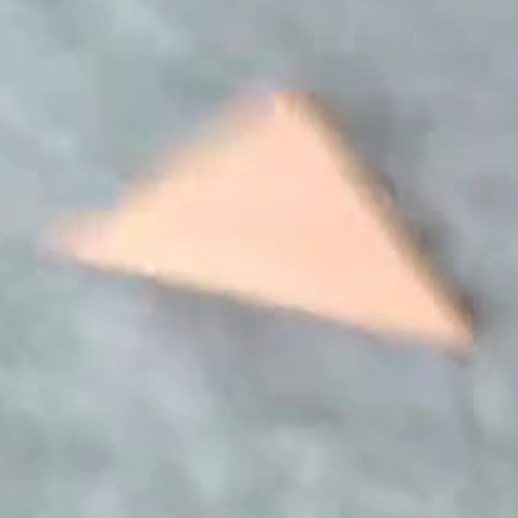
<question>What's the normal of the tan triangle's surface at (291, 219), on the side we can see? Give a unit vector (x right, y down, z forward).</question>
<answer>[-0.25, 0.06, -0.97]</answer>
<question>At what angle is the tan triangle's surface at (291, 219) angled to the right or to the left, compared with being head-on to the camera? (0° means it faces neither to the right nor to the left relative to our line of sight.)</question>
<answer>13° to the left</answer>
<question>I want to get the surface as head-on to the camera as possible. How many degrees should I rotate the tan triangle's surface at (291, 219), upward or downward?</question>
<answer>Turn it 1° upward</answer>
